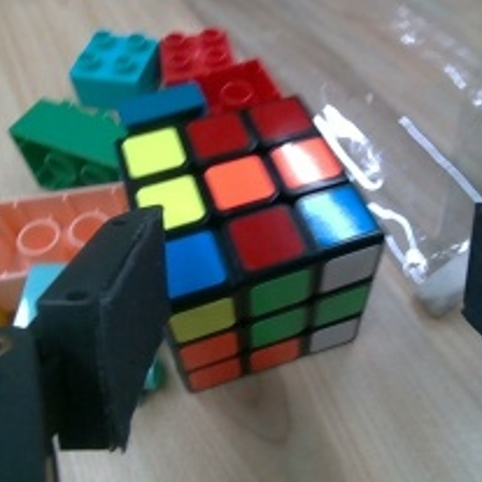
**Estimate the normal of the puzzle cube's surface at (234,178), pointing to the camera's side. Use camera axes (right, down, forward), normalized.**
(-0.07, -0.56, -0.83)

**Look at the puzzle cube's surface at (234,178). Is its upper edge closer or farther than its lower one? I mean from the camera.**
farther

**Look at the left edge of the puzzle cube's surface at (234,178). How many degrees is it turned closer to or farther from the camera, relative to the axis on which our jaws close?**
2° farther from the camera

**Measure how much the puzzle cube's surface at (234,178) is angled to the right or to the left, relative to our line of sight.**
6° to the left

